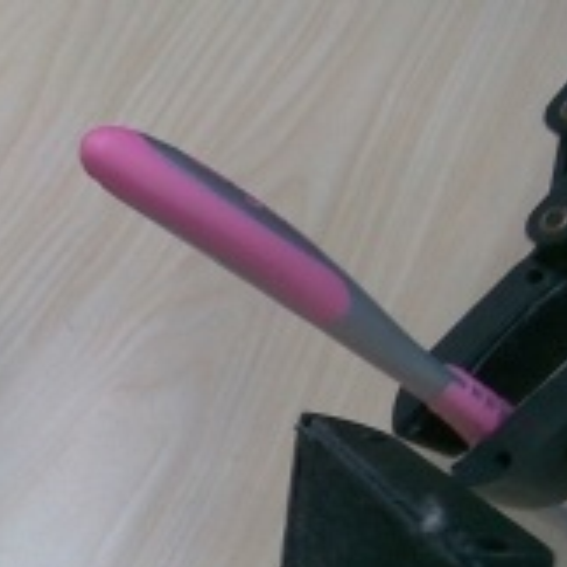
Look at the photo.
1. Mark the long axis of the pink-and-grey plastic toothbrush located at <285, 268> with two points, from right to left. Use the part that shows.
<498, 425> and <91, 127>
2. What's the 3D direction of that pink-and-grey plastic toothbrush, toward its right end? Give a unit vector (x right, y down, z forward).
x=0.59, y=0.45, z=0.67
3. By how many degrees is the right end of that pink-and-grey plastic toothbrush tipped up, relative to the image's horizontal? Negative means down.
-36
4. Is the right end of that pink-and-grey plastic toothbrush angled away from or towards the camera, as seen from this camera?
Away
